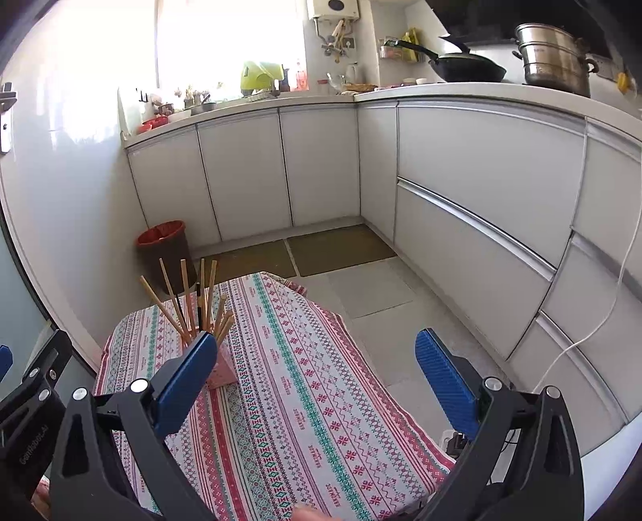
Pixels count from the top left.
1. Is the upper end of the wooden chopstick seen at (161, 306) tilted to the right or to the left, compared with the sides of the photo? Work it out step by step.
Ends: upper (140, 276); lower (184, 335)
Result: Left
